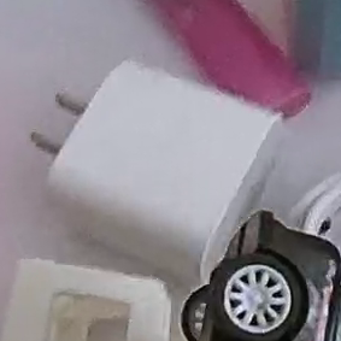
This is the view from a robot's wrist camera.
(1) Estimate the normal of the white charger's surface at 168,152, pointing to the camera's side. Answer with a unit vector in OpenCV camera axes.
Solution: x=-0.14, y=-0.41, z=-0.90
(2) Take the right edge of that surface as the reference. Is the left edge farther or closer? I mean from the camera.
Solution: farther
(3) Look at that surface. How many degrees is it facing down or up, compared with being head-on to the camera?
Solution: 26° up
